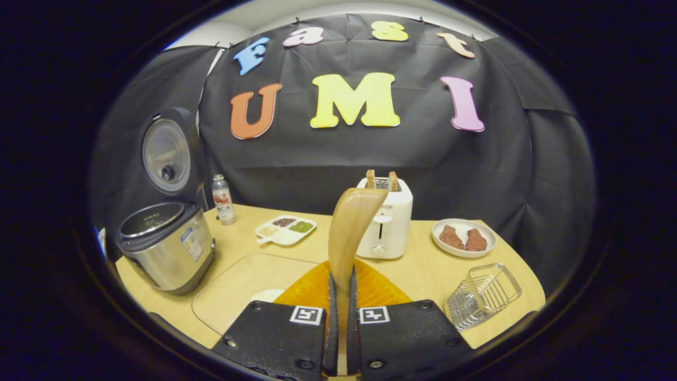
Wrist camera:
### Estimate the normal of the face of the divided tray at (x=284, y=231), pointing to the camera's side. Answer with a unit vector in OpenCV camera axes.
[0.01, -0.96, -0.27]

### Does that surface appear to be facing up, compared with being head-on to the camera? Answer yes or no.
Yes

